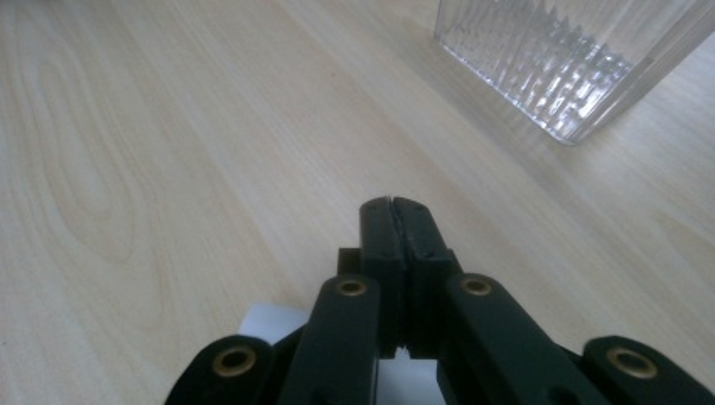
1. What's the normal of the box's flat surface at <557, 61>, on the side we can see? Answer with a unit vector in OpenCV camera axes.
x=-0.80, y=0.53, z=-0.28
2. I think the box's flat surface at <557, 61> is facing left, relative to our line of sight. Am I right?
Yes
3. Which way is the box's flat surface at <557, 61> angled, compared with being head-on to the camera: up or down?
Down
